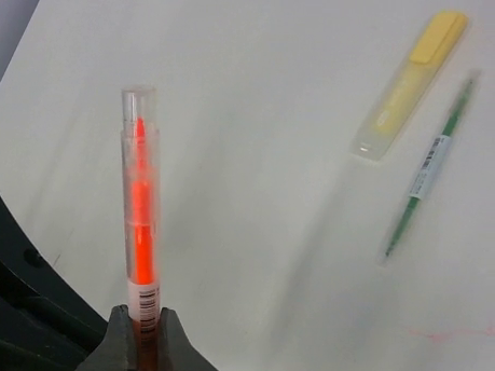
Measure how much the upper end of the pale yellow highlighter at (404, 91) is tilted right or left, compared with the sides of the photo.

34° right

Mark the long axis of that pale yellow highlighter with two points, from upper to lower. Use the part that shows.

(457, 12) and (361, 155)

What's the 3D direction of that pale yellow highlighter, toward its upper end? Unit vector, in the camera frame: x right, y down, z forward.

(0.51, -0.86, 0.02)

